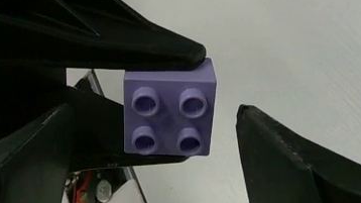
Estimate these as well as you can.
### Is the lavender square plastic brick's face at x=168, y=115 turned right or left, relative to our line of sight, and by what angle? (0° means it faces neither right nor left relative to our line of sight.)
Left by 5°

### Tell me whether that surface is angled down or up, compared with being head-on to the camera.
Down

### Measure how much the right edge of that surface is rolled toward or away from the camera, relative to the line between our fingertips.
Toward by 5°

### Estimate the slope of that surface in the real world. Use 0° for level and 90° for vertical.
55°

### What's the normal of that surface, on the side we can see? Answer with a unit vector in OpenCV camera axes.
[-0.05, 0.52, -0.86]

